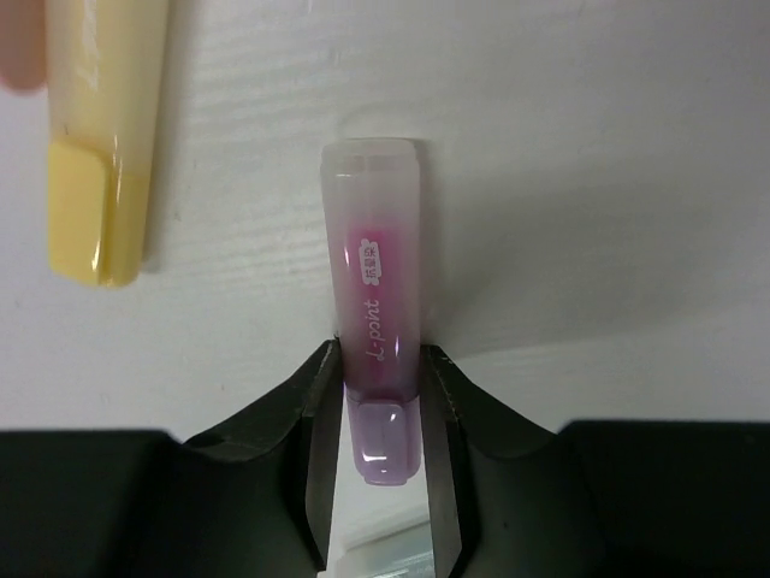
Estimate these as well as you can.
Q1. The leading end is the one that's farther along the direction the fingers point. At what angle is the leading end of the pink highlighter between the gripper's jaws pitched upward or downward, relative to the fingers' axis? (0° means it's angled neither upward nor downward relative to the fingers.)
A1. 69° upward

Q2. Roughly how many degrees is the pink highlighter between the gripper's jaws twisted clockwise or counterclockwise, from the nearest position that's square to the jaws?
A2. 2° counterclockwise

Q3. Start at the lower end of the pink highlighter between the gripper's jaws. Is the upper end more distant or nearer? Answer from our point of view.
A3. nearer

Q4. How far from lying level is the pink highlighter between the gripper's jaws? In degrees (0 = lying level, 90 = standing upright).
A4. 6°

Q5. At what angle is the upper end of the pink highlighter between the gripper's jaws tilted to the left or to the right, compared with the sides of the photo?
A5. 4° to the left

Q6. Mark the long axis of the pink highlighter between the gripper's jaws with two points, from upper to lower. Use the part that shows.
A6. (365, 139) and (389, 485)

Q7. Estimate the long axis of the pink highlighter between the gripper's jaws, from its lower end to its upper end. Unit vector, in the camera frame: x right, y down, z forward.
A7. [-0.05, -0.88, -0.47]

